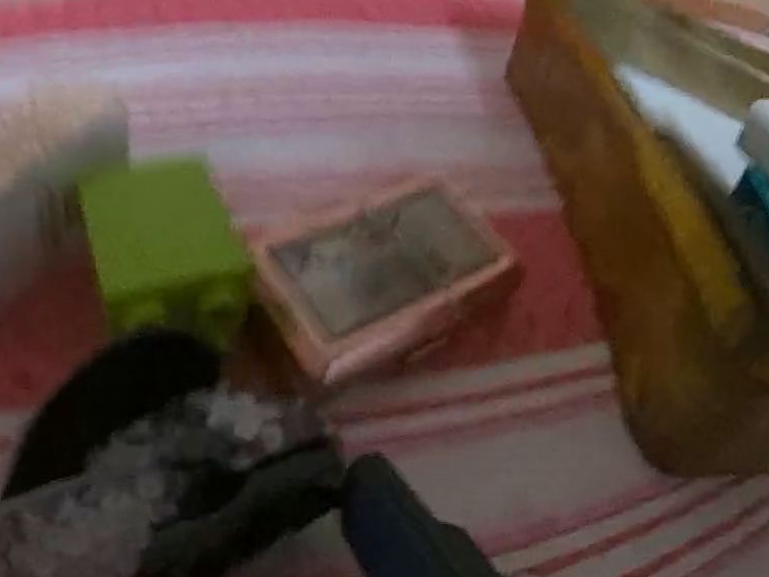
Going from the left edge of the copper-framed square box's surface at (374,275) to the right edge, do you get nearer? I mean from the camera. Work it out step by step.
Normal (right, down, forward): (0.31, -0.59, -0.74)
Result: no

